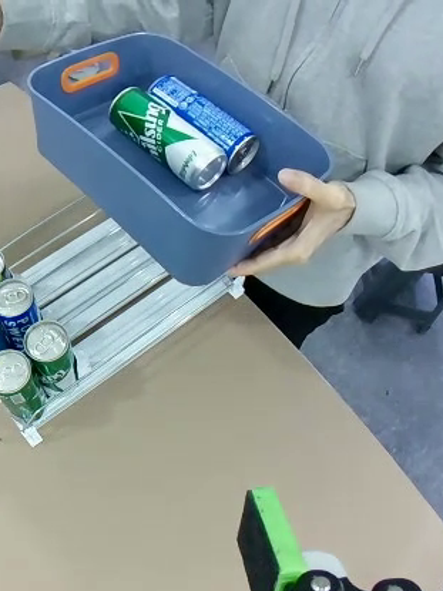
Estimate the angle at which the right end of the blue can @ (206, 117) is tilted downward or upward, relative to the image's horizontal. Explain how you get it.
Ends: right (256, 155); left (155, 81)
Result: 36 degrees downward
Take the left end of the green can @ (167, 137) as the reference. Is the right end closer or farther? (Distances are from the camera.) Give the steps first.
Ends: right (218, 178); left (115, 98)
Axis, left to right (right, down, forward): x=0.70, y=0.68, z=-0.22
Result: Closer
